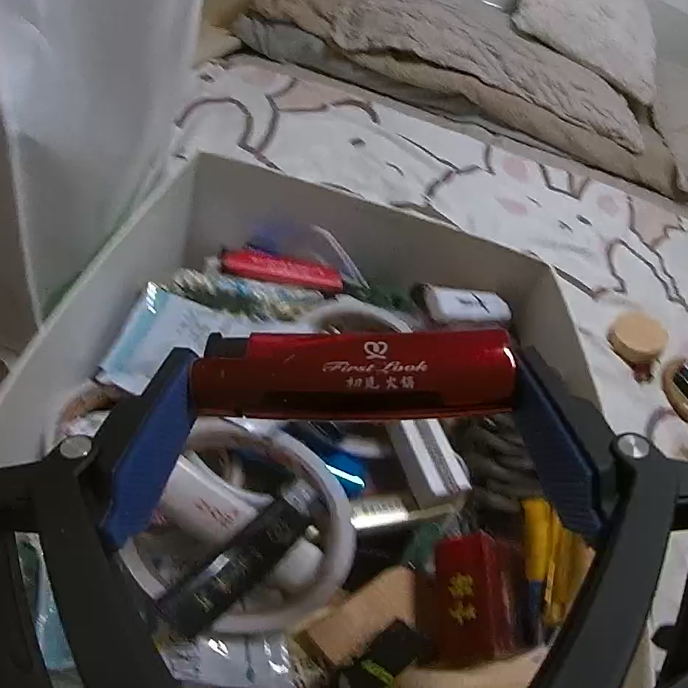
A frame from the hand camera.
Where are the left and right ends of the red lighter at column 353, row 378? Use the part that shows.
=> column 191, row 374 and column 516, row 370
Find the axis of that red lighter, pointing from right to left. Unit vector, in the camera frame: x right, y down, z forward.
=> [-1.00, 0.01, 0.02]
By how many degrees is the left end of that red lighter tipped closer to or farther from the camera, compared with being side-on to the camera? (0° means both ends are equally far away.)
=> 0 degrees
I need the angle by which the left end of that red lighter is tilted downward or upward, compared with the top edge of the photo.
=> downward by 1 degree
